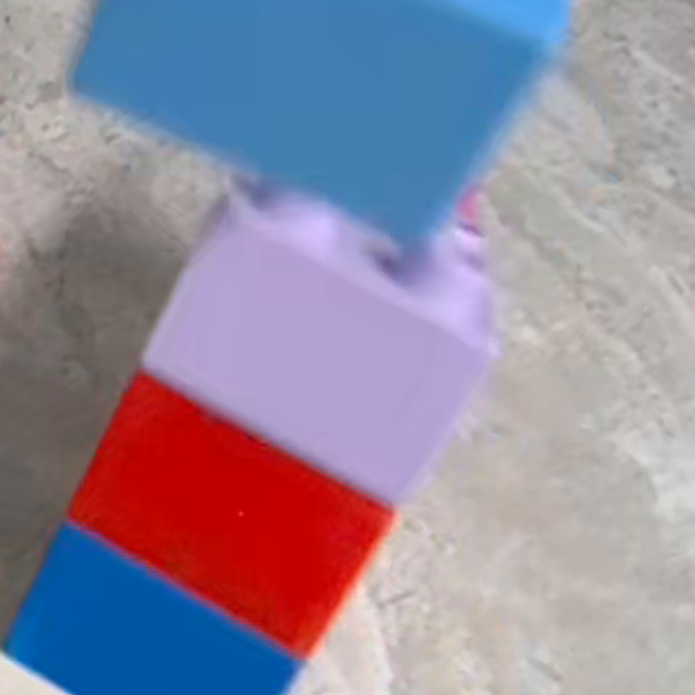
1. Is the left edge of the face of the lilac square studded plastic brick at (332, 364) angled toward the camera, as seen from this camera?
nope
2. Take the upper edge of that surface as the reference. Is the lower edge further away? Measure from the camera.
yep
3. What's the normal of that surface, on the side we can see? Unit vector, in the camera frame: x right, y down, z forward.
x=-0.13, y=0.46, z=-0.88
